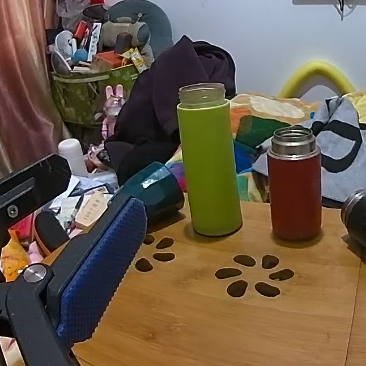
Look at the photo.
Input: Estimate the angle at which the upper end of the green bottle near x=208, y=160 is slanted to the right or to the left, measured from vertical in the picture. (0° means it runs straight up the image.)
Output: 7 deg to the left
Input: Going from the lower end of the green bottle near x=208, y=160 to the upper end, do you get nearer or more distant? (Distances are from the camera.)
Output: Nearer
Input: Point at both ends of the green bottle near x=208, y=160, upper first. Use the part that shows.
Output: x=200, y=83 and x=218, y=237
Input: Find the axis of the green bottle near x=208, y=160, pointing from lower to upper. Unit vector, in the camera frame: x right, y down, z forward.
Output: x=-0.13, y=-0.91, z=-0.40
